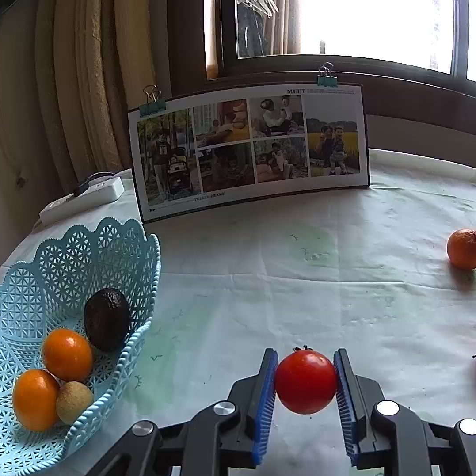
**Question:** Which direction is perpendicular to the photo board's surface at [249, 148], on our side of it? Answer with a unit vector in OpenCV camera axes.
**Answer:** [0.04, 0.24, -0.97]

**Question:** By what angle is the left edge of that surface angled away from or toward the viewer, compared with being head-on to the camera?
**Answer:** Toward the viewer by 4 degrees.

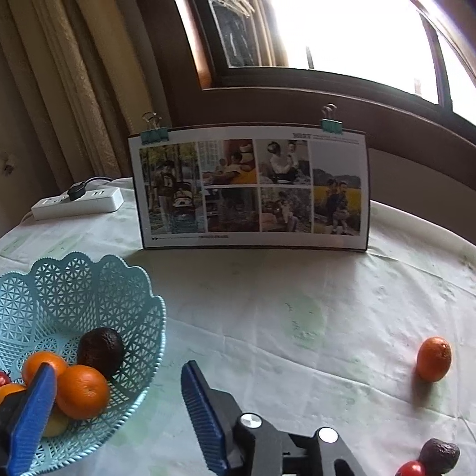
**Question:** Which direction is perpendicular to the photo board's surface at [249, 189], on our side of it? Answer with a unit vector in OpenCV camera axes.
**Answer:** [0.03, 0.24, -0.97]

